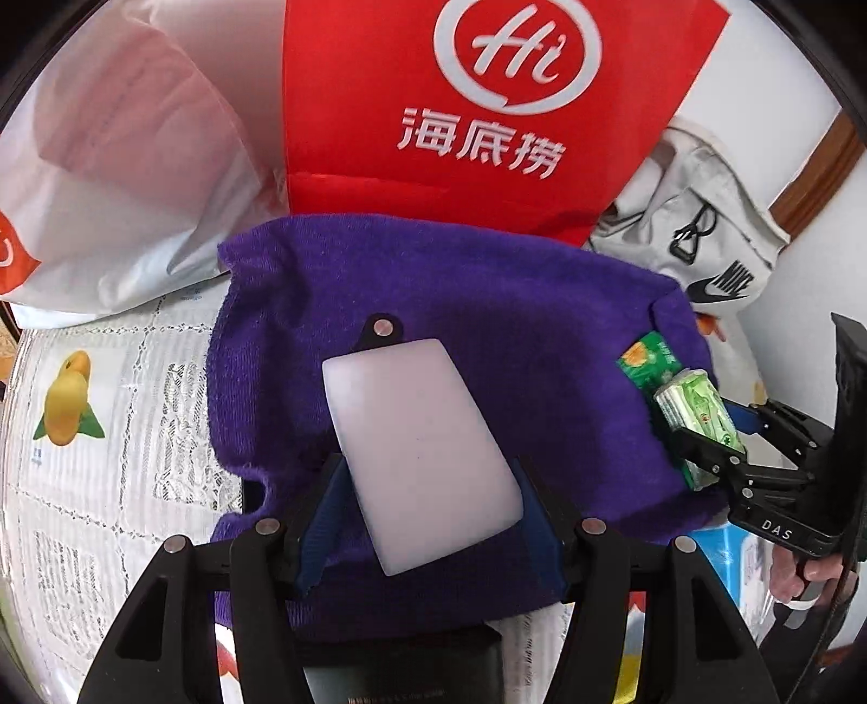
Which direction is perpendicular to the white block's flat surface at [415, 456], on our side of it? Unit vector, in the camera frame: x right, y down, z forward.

(0.13, -0.56, -0.82)

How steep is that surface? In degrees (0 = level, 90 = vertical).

9°

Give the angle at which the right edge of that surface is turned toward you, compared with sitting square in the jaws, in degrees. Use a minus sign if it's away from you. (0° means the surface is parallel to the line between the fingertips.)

-6

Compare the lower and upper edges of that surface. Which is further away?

upper

